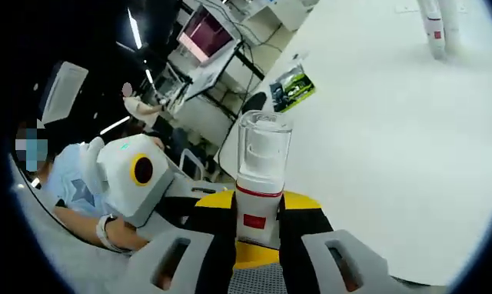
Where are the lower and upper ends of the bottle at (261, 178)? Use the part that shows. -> (254, 244) and (267, 111)
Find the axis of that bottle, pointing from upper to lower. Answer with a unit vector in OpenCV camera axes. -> [-0.05, 0.91, 0.41]
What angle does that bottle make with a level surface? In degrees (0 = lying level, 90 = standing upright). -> 38 degrees
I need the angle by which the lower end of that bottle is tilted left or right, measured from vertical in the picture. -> 6 degrees left
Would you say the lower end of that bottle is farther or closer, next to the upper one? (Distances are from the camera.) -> Farther
